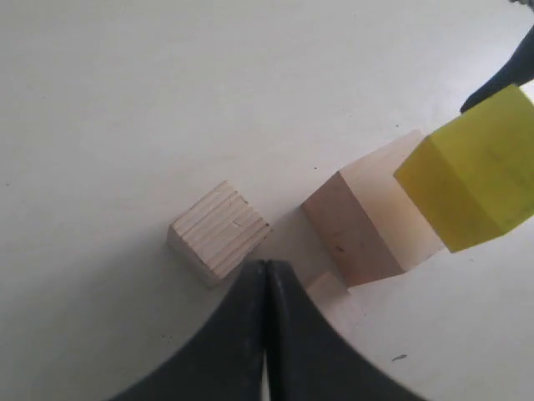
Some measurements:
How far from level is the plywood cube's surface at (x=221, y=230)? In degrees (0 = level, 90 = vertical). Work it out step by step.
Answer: Normal (right, down, forward): (0.25, -0.32, -0.91)
Up: (0.26, -0.31, -0.91)
Result: 0°
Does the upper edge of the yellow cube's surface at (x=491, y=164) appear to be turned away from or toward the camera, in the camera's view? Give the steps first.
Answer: Normal (right, down, forward): (-0.39, -0.11, -0.92)
Result: away
